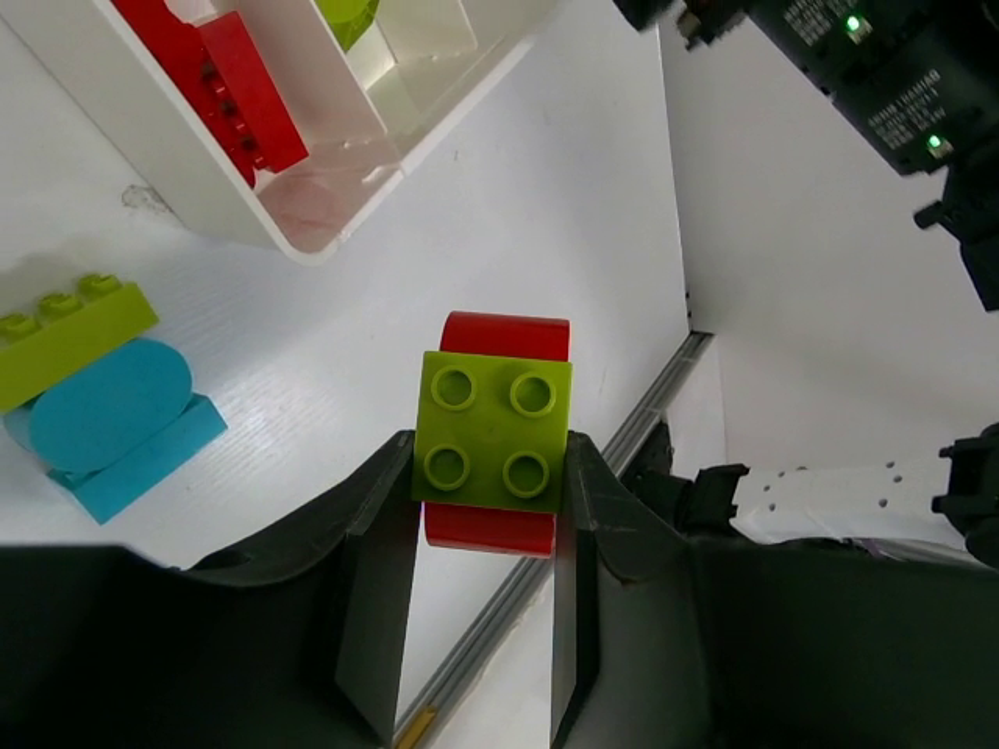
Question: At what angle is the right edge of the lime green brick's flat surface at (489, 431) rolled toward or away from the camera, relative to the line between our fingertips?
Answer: toward the camera by 4 degrees

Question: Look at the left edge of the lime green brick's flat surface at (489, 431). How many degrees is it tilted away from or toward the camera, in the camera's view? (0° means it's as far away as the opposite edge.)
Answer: away from the camera by 5 degrees

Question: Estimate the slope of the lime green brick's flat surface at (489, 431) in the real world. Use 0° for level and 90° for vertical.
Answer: 58 degrees

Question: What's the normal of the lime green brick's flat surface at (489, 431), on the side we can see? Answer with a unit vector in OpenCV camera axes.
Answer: [-0.07, -0.10, -0.99]

